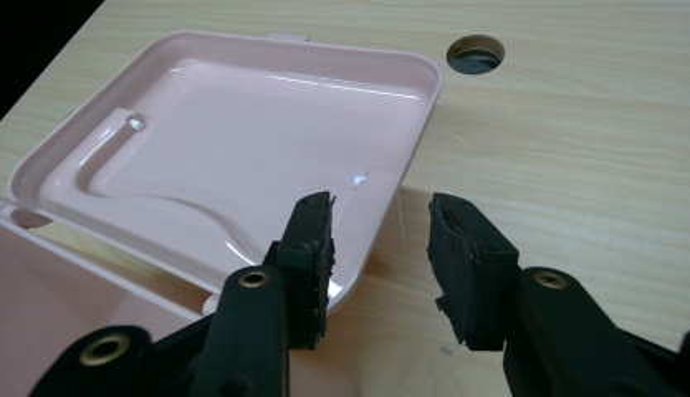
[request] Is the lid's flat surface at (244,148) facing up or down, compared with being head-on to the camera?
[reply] up
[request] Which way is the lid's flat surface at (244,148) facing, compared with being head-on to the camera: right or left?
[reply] left
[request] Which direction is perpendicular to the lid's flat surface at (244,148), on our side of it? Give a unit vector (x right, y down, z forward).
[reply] [-0.20, -0.49, -0.85]
